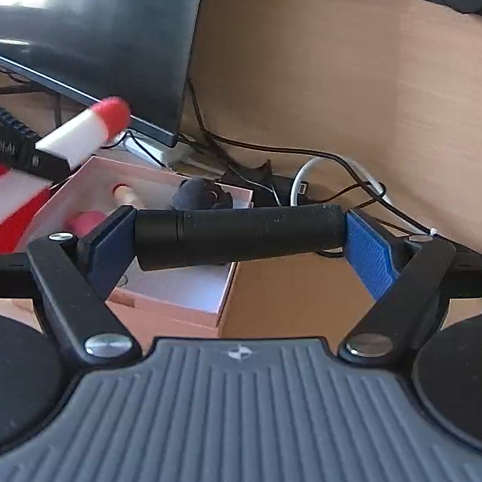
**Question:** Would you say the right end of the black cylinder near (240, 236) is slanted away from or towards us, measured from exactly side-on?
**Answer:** Away from us.

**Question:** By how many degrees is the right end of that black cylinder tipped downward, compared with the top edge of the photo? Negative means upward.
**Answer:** -5

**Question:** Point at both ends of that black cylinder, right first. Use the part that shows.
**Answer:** (345, 225) and (134, 243)

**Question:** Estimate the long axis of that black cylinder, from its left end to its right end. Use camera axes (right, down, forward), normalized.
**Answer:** x=0.99, y=-0.09, z=0.15

